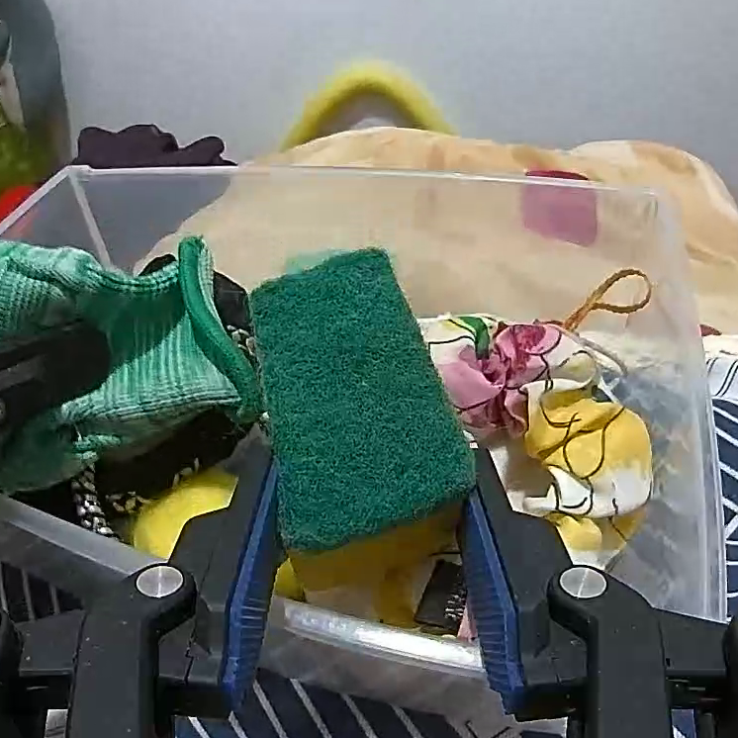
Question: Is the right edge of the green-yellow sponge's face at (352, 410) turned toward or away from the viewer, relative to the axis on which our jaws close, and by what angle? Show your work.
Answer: Normal (right, down, forward): x=-0.13, y=-0.58, z=-0.81
Line between the fingertips: x=1.00, y=0.00, z=0.01
Result: toward the viewer by 8°

